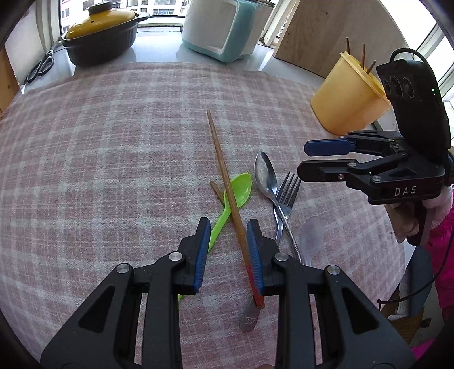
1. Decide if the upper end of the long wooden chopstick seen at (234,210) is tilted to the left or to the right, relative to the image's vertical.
left
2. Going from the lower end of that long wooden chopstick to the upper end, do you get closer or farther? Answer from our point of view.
farther
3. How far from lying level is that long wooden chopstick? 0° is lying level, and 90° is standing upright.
1 degree
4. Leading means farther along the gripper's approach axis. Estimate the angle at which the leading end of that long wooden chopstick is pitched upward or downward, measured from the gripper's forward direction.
56 degrees up
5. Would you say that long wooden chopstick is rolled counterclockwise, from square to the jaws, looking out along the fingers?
yes
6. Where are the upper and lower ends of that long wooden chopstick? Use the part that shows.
(208,110) and (259,308)
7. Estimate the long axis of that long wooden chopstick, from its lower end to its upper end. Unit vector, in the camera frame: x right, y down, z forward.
[-0.24, -0.93, 0.29]
